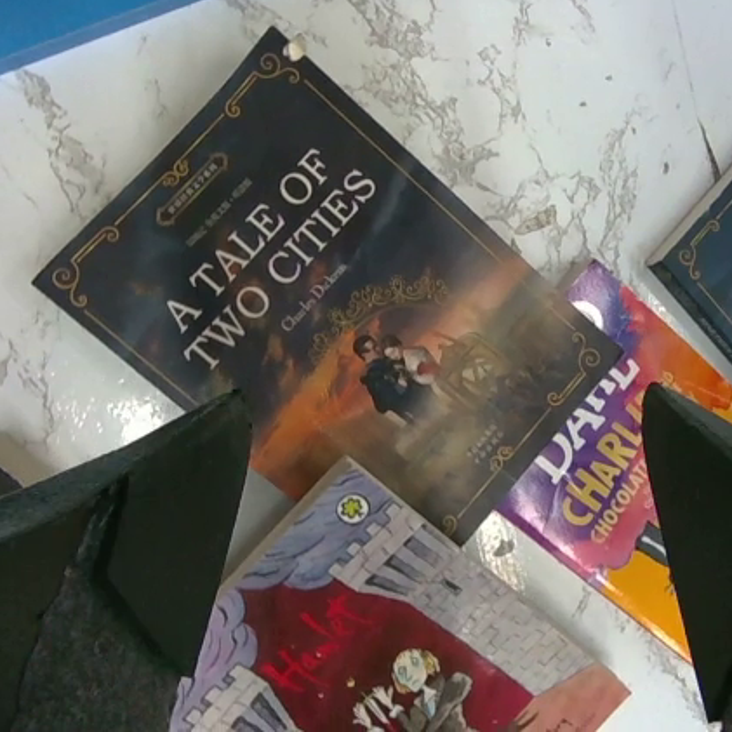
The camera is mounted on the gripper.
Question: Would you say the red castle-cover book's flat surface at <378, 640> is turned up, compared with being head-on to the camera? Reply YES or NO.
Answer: NO

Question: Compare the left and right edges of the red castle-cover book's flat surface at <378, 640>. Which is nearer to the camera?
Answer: The left edge.

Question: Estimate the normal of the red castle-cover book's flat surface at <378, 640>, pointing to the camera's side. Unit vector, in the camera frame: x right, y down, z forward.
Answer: [0.21, 0.28, -0.94]

